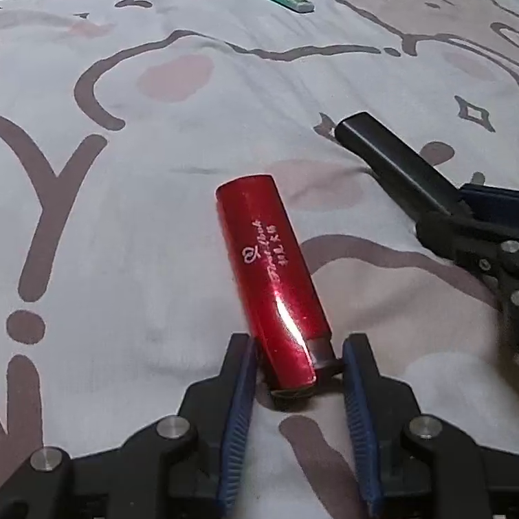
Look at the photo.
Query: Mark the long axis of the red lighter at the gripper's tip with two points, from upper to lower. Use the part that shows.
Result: 241,177 and 312,393
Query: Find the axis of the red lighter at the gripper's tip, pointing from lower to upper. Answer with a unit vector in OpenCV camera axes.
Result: [-0.25, -0.80, 0.55]
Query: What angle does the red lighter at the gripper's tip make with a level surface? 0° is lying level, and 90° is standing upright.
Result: 0°
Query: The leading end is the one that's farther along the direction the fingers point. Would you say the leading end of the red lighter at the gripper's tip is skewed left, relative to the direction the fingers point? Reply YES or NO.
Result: YES
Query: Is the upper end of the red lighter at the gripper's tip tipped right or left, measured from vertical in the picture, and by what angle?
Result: Left by 18°
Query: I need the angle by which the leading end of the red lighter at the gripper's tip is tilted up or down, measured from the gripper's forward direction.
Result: Up by 38°
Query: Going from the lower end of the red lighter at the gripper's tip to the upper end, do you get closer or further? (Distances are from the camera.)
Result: Further
